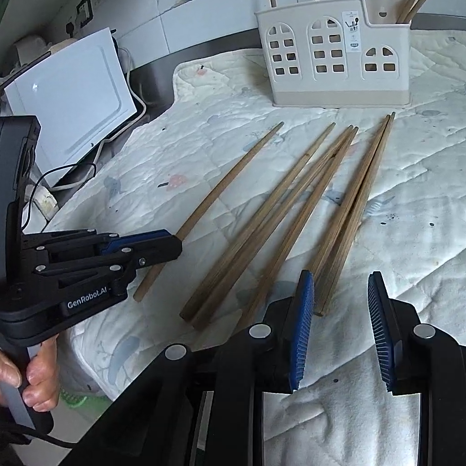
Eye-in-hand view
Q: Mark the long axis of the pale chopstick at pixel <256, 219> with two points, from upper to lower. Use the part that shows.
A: <335, 123> and <184, 319>
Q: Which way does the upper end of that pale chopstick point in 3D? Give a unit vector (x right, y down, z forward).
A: (0.58, -0.71, 0.40)
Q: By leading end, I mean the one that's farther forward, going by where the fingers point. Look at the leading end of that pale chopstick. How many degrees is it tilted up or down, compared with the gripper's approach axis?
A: up by 31°
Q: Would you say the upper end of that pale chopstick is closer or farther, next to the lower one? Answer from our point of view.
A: farther
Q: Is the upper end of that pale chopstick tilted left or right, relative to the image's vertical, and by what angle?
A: right by 38°
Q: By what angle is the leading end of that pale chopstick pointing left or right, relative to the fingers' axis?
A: right by 26°
